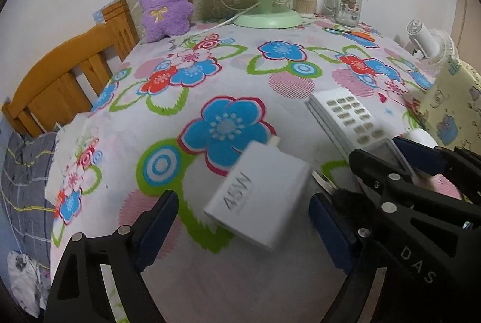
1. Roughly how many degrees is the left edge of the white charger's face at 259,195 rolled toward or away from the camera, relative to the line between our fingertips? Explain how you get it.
Normal (right, down, forward): (-0.07, -0.52, -0.85)
Line between the fingertips: (1.00, 0.01, 0.00)
Result: 4° away from the camera
